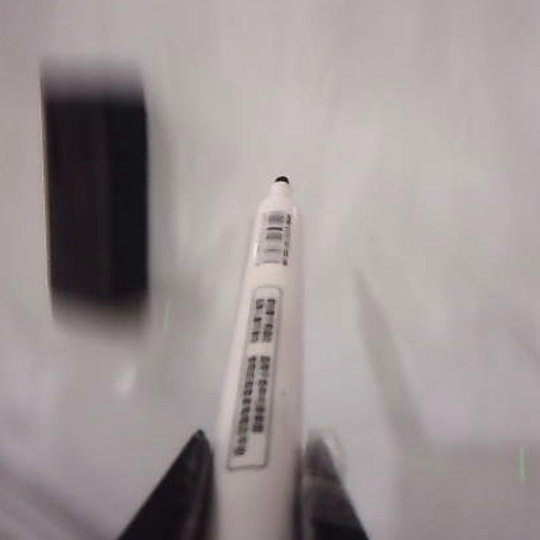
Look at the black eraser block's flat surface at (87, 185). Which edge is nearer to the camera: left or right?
Right.

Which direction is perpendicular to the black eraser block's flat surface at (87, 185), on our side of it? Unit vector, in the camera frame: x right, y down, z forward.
[-0.50, 0.20, -0.84]

